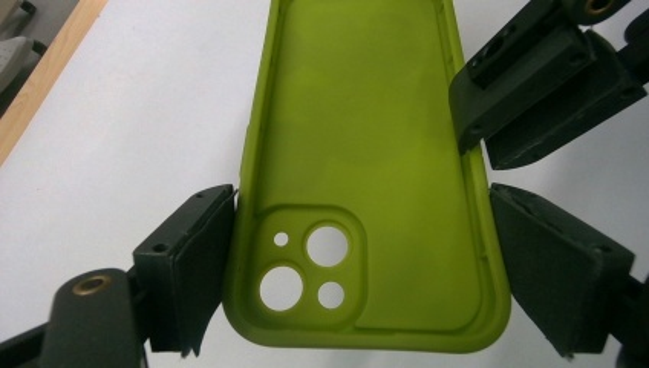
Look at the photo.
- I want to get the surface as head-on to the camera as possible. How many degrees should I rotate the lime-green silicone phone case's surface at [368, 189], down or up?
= turn it 25° down
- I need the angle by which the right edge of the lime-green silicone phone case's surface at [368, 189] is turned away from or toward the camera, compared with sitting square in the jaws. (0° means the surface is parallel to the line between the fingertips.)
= 2° toward
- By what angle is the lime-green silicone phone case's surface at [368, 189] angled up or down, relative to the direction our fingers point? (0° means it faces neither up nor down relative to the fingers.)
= 44° up
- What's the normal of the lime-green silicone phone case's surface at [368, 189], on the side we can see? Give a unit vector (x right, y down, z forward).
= (-0.03, -0.44, -0.90)
